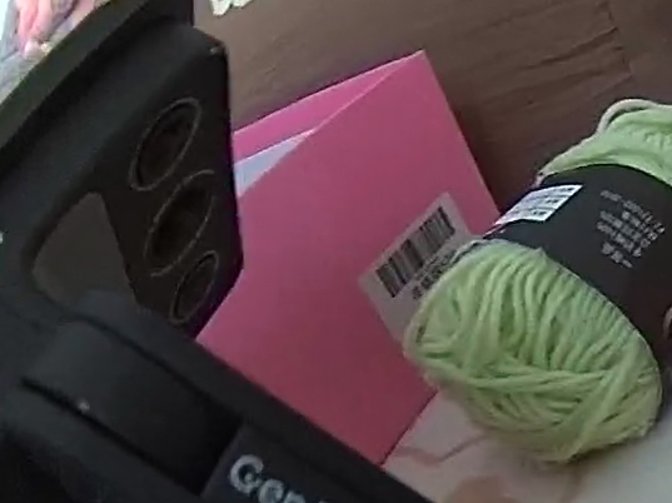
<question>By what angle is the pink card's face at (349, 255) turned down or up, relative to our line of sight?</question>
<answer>4 degrees up.</answer>
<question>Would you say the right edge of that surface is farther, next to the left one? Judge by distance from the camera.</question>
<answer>Yes.</answer>
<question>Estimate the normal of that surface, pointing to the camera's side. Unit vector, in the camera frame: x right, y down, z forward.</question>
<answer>x=0.55, y=-0.07, z=-0.83</answer>
